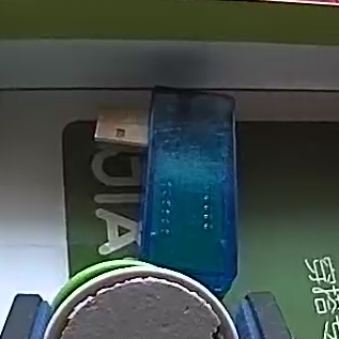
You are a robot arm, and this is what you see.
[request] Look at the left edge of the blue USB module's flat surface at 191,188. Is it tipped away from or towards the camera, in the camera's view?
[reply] Towards.
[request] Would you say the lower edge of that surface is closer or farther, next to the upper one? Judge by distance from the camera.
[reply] Closer.
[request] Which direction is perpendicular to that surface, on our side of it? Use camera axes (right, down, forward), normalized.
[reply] (0.20, -0.51, -0.84)
